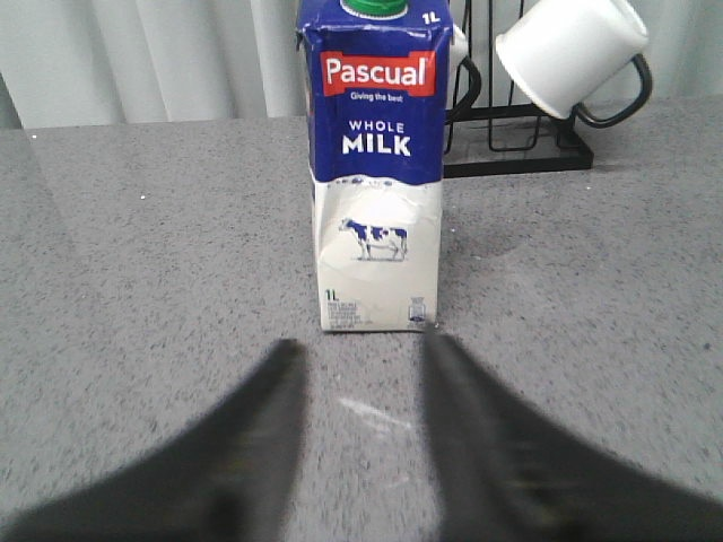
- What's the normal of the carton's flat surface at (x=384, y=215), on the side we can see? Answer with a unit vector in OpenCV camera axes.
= [-0.08, 0.58, -0.81]
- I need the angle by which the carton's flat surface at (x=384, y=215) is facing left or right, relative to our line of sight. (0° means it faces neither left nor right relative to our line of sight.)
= Left by 3 degrees.
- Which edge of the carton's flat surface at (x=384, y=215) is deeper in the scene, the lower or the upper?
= The lower edge.
